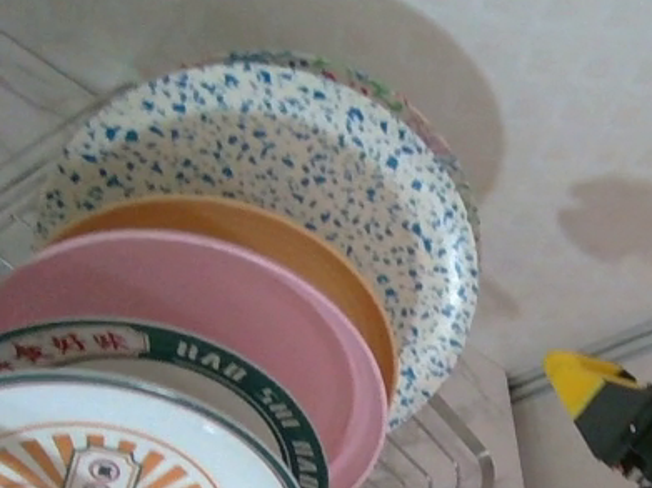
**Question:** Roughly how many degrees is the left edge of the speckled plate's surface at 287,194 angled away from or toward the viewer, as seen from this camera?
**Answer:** toward the viewer by 2°

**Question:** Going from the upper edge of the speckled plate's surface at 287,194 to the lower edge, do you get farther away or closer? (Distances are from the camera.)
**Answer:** farther away

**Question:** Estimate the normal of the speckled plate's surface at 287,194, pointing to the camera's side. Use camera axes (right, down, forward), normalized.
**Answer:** x=0.08, y=0.26, z=-0.96

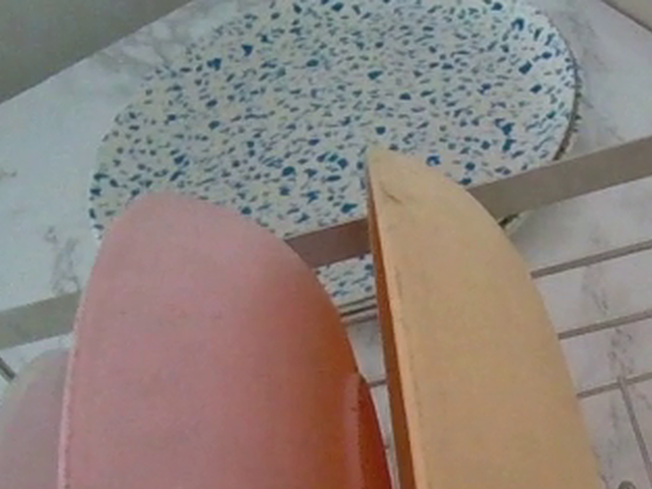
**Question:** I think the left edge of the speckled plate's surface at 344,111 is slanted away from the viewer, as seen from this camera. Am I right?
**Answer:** yes

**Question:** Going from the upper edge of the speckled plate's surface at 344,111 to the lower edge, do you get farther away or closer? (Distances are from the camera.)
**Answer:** closer

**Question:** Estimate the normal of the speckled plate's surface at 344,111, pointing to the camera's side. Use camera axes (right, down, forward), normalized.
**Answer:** x=-0.36, y=-0.68, z=-0.63

